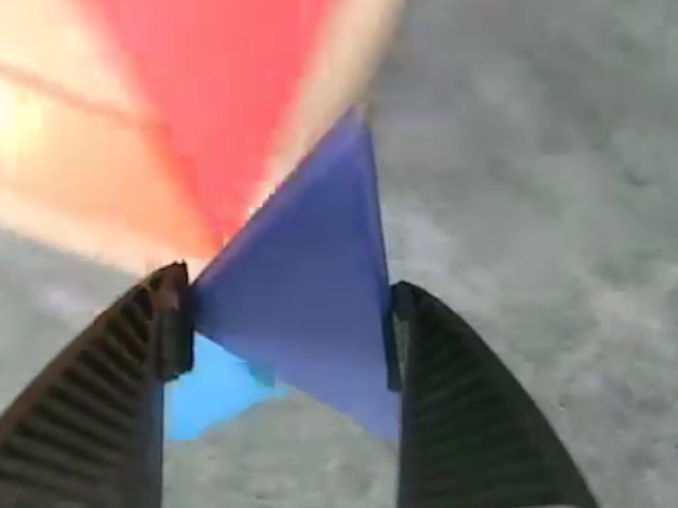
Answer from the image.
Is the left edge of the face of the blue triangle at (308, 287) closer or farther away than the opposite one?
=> Farther away
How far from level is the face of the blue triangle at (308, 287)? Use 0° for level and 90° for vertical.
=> 14°
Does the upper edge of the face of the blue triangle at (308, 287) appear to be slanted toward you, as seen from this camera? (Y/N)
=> Y
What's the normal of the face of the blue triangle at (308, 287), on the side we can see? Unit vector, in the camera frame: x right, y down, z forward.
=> x=-0.21, y=0.54, z=-0.81
